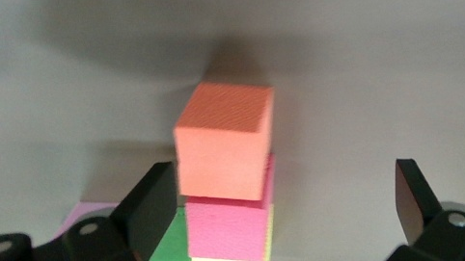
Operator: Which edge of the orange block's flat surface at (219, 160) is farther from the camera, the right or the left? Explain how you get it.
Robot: Normal (right, down, forward): [-0.18, 0.56, -0.81]
Result: Left.
